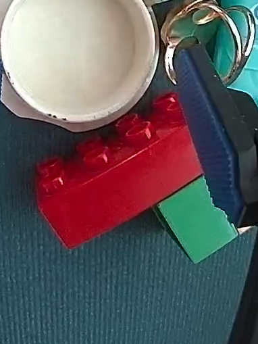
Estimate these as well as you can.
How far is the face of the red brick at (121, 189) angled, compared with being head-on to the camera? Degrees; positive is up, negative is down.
-20

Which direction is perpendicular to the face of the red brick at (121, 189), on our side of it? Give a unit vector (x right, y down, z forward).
(0.24, 0.29, -0.93)

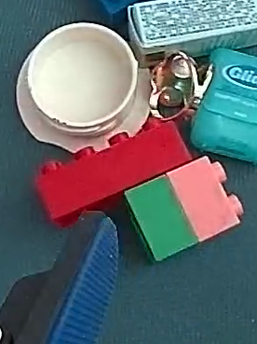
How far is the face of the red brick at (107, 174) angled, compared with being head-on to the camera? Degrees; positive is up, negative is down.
10

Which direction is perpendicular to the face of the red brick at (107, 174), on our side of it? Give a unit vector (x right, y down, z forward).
(0.02, -0.17, -0.98)

